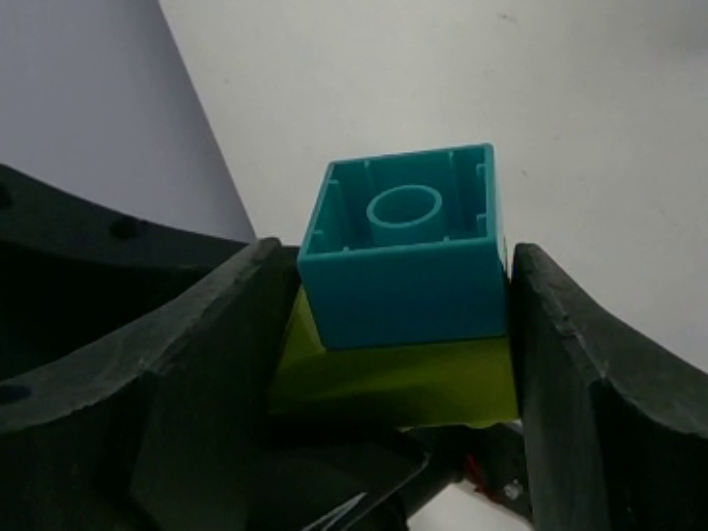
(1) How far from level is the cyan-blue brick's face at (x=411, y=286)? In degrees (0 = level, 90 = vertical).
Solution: 46°.
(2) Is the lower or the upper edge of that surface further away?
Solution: Lower.
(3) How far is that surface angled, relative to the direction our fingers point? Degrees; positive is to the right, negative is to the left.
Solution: -4
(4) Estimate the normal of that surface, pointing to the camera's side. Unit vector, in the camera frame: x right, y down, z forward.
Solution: (-0.15, 0.58, -0.80)
